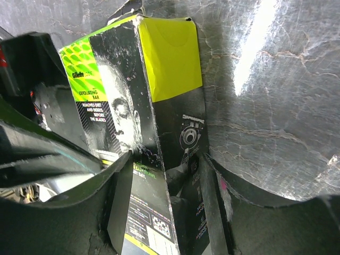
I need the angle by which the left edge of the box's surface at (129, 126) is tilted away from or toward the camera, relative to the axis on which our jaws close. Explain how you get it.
Normal (right, down, forward): [-0.65, 0.32, -0.69]
Line between the fingertips: [1.00, -0.01, 0.01]
Result: away from the camera by 41 deg

